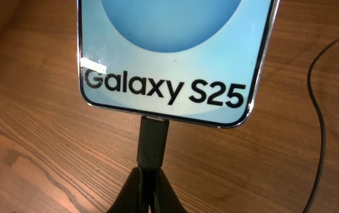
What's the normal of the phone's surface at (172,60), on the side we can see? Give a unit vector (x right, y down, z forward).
(-0.10, 0.20, -0.97)
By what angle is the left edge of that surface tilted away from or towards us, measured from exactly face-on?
5 degrees away
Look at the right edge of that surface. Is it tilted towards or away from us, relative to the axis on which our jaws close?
Towards
